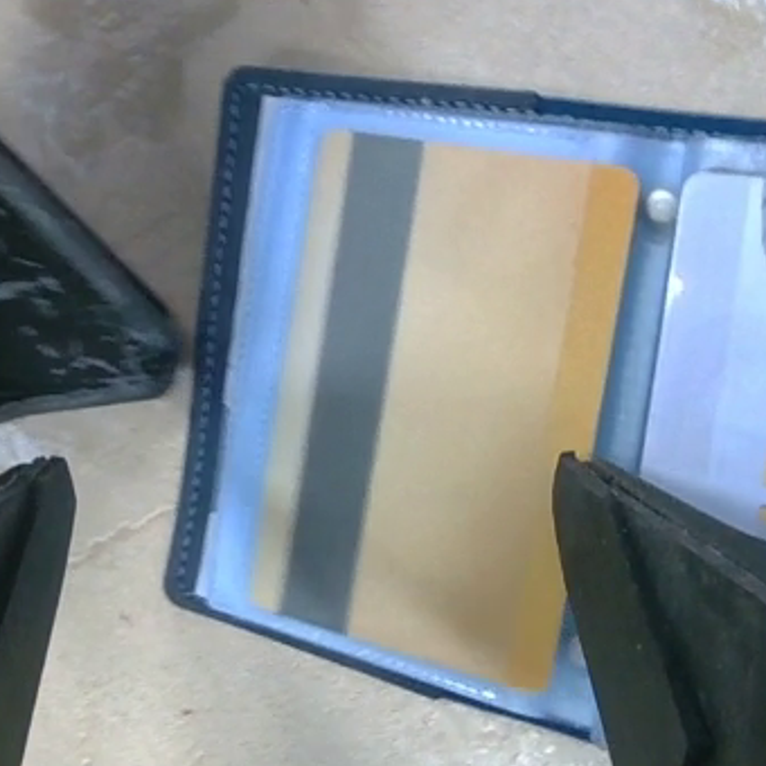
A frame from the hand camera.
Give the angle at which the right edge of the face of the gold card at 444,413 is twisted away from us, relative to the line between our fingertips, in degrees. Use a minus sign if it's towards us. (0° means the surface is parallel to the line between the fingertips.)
-26

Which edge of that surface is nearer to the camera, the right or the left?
Right

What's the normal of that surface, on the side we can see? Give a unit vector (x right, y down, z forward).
x=-0.38, y=0.09, z=-0.92

